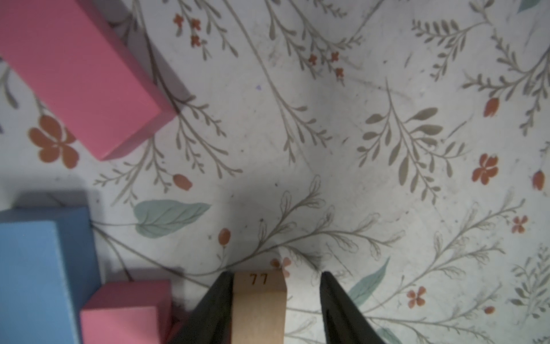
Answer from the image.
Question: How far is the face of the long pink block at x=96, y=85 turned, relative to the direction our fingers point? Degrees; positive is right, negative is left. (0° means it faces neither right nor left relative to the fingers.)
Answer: 8

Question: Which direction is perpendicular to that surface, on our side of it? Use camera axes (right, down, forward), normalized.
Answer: [0.13, 0.18, -0.97]

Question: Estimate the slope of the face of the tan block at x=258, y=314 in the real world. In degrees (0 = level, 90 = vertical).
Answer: 0 degrees

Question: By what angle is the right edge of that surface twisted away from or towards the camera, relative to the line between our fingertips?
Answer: 7 degrees away

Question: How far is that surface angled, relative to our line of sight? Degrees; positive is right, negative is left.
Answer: 5

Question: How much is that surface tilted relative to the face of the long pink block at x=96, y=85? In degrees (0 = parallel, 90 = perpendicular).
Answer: 0 degrees

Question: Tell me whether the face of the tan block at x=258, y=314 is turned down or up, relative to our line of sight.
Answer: down

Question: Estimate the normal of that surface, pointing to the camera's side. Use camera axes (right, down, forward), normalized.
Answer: [0.13, 0.17, -0.98]

